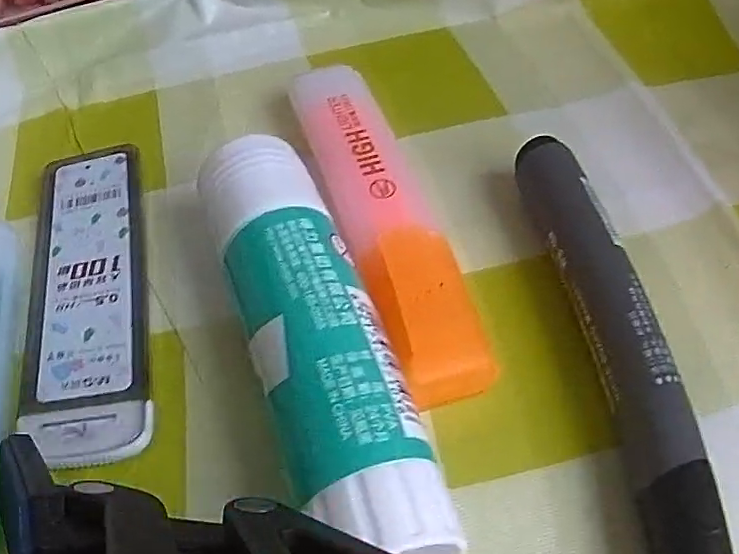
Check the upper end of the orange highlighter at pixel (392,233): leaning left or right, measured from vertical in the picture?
Left.
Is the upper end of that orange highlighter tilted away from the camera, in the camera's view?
Yes.
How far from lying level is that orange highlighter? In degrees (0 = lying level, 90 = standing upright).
0°.
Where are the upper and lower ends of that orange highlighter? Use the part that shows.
(309,70) and (458,402)
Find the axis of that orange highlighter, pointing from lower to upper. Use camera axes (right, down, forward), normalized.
(-0.29, -0.71, 0.64)
